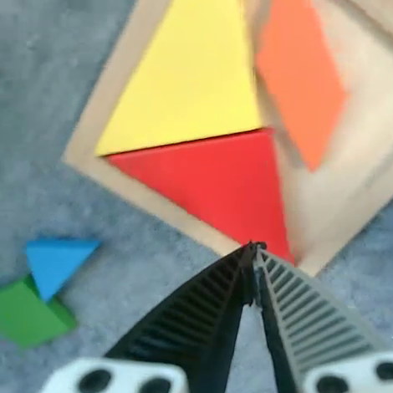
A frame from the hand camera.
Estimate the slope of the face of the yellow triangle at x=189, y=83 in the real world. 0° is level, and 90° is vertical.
1 degree

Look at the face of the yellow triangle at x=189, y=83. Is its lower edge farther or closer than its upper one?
farther

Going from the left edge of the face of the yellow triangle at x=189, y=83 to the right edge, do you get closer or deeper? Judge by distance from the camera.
closer

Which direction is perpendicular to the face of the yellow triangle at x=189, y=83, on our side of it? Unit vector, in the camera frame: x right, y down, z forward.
[-0.23, 0.42, -0.88]

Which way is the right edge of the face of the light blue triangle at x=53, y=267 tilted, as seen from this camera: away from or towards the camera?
towards the camera

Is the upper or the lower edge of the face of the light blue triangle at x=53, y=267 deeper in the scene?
the lower edge

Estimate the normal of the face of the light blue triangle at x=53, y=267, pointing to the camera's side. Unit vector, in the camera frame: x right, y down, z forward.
[-0.22, 0.41, -0.89]

